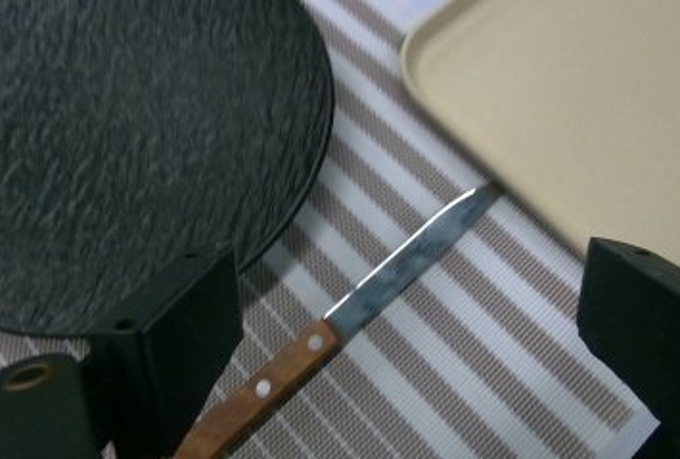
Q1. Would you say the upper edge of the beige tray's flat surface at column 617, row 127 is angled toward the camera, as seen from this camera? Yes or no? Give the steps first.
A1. Normal (right, down, forward): [-0.11, -0.30, -0.95]
Result: No

